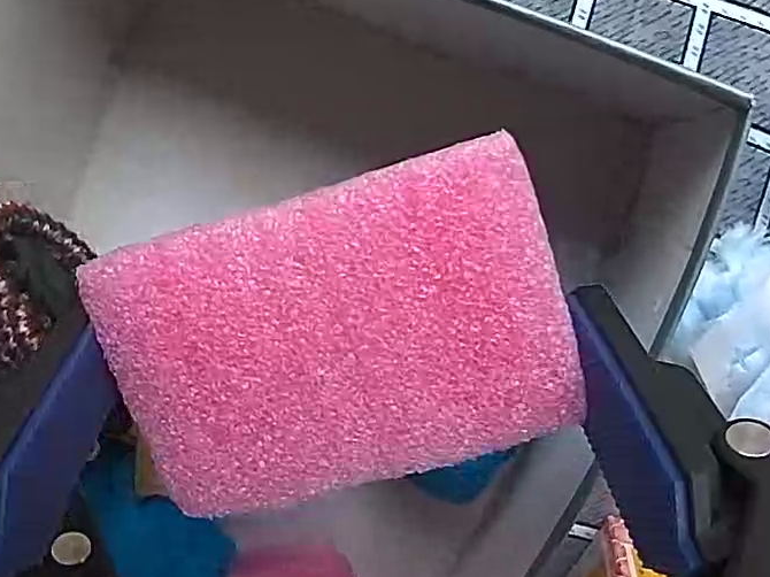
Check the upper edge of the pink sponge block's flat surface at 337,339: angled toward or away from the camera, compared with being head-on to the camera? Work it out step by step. Normal (right, down, forward): [0.02, 0.16, -0.99]
Result: toward the camera
